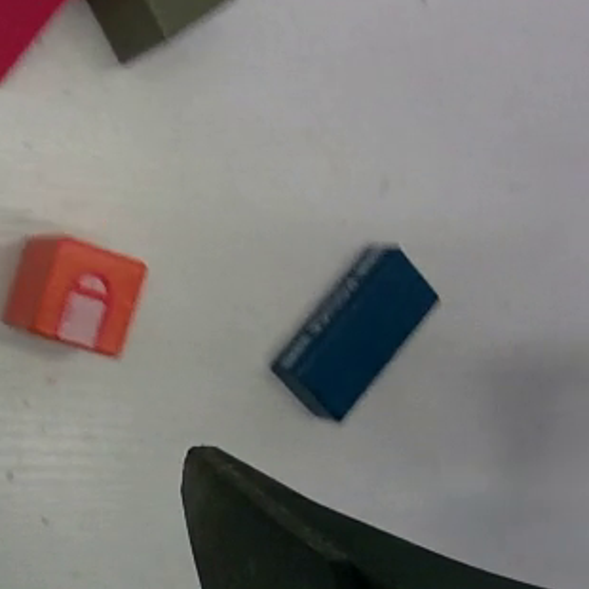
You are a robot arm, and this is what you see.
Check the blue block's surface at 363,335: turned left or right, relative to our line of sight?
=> Right
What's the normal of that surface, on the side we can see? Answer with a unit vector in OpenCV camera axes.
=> [0.59, 0.03, -0.80]
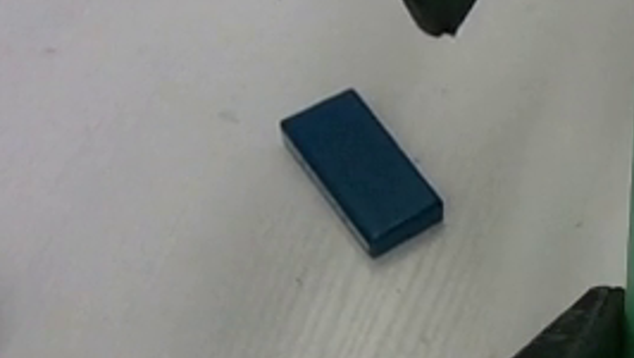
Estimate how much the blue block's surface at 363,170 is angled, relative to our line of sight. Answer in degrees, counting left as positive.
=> 5
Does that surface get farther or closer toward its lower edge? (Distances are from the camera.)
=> Closer
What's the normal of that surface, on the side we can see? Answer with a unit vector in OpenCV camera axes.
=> [-0.11, -0.49, -0.86]
